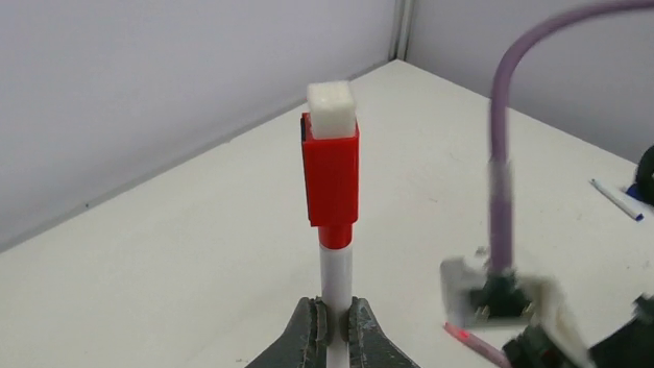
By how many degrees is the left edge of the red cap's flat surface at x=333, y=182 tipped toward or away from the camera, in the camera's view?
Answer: 2° toward
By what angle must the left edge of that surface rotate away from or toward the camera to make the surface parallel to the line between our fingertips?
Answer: Turn it 3° away from the camera
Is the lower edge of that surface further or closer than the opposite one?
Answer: Further
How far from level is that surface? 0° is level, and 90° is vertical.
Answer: 79°
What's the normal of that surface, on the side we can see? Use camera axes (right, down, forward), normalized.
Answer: [0.02, 0.47, -0.88]
